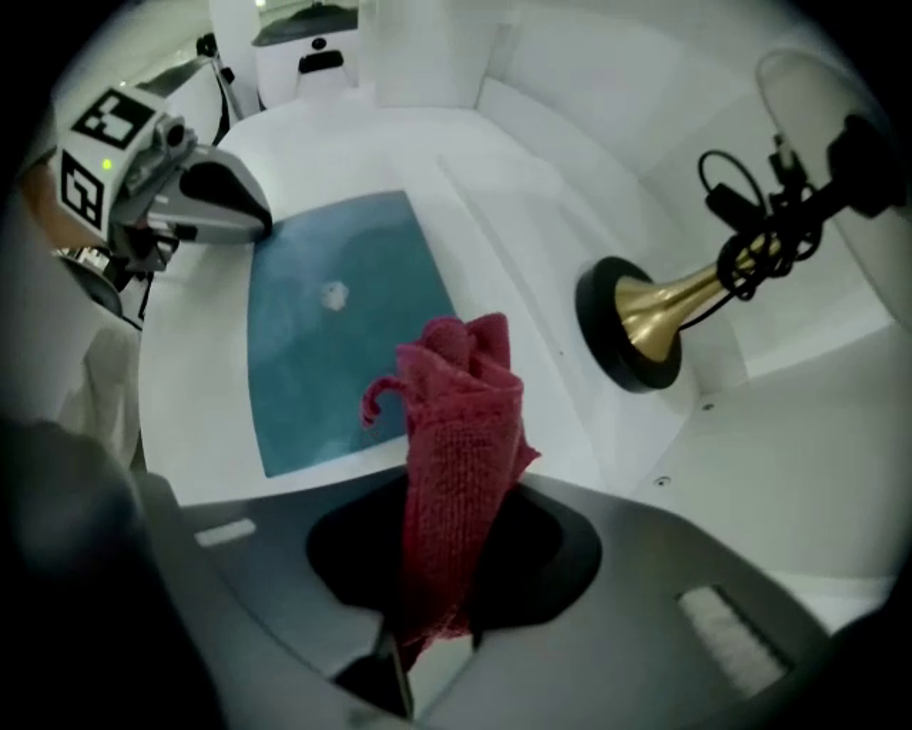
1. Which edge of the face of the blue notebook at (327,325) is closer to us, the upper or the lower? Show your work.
Normal (right, down, forward): (0.16, -0.24, -0.96)
Result: the lower edge
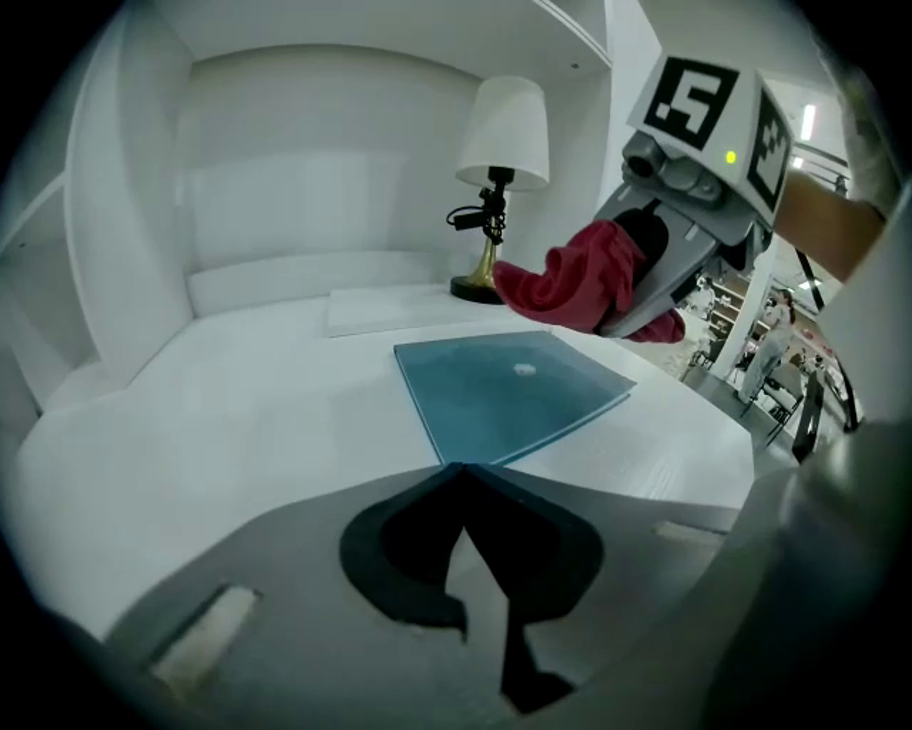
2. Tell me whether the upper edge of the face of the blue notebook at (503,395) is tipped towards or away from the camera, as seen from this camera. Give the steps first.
Normal (right, down, forward): (0.10, -0.83, -0.54)
Result: away from the camera
